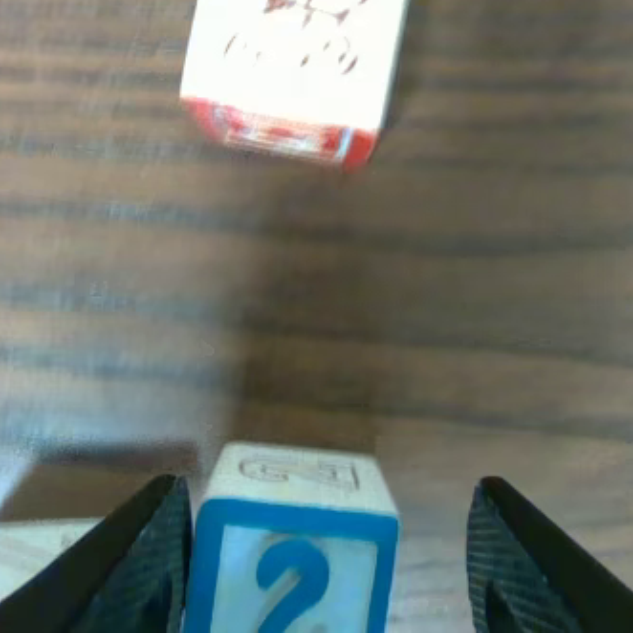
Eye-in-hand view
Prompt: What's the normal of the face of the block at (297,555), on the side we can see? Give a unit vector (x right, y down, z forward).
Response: x=-0.01, y=0.05, z=-1.00

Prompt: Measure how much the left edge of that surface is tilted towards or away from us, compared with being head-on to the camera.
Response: away by 2 deg

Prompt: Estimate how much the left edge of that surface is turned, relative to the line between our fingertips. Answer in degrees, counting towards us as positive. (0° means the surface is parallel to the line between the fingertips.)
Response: 0

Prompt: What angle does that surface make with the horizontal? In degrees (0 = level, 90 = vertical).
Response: 2 deg

